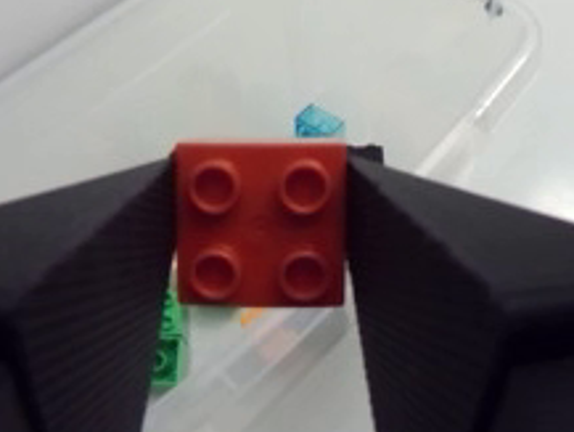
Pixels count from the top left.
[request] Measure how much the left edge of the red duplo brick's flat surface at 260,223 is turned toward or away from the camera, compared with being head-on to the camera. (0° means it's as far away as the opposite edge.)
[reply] 2° away from the camera.
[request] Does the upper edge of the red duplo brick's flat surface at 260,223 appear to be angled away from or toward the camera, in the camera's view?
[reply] Toward the camera.
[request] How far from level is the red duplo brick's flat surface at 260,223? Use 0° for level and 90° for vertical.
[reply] 40°.
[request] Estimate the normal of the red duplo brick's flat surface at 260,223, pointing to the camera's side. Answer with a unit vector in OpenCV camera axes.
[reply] x=0.01, y=0.16, z=-0.99
